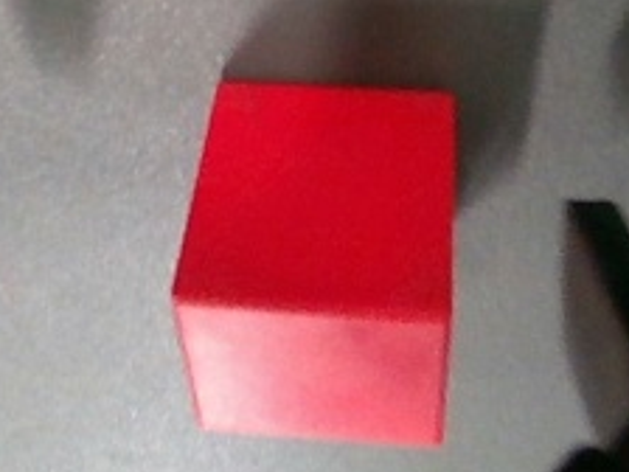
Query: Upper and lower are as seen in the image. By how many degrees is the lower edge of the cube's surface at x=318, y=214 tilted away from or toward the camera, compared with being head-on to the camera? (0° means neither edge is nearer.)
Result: Toward by 36 degrees.
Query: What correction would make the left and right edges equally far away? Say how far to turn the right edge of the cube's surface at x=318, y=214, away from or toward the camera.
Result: Turn it away from the camera by 1 degree.
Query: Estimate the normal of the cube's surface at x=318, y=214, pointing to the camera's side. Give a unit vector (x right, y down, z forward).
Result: x=-0.01, y=-0.57, z=-0.82
